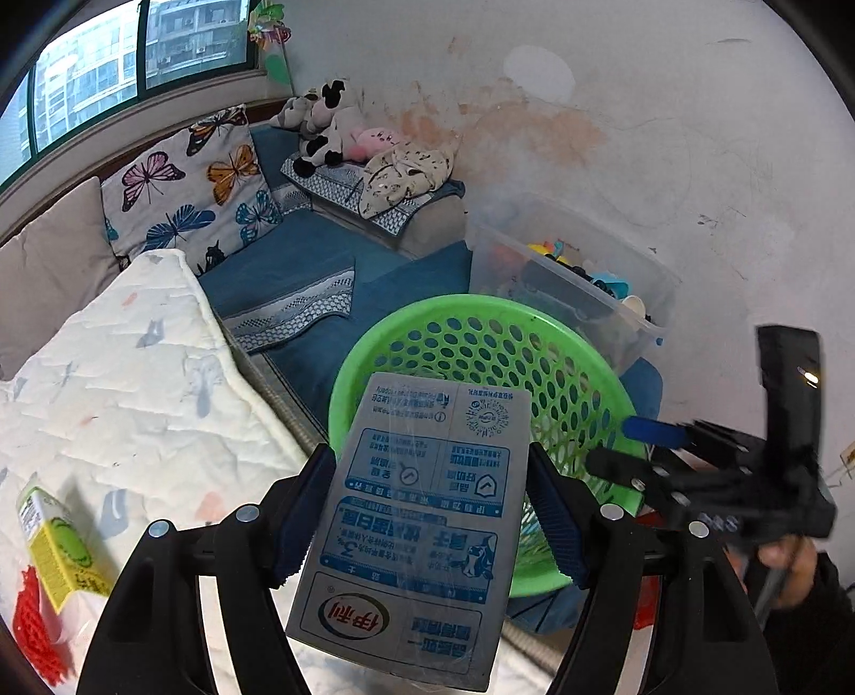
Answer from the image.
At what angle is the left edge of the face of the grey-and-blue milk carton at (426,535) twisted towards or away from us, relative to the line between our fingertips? 4 deg away from us.
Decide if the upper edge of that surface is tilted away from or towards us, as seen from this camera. Away from us.
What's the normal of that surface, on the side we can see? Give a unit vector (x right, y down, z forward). x=-0.05, y=-0.70, z=-0.72
